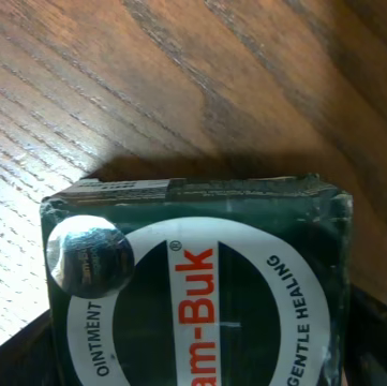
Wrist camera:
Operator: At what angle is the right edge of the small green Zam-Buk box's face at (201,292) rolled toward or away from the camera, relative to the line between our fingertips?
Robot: 0°.
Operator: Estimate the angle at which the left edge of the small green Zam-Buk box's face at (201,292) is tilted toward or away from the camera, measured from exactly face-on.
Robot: 0°.
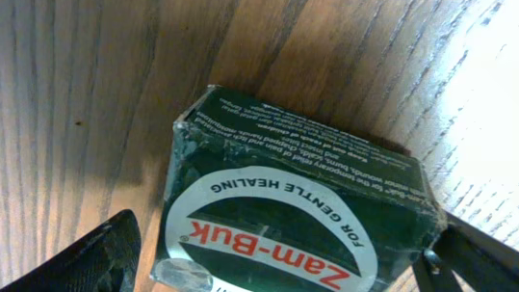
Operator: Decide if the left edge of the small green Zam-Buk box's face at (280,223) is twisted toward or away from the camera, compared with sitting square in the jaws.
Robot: Away from the camera.
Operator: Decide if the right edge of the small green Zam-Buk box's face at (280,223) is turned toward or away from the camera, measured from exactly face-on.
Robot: Toward the camera.
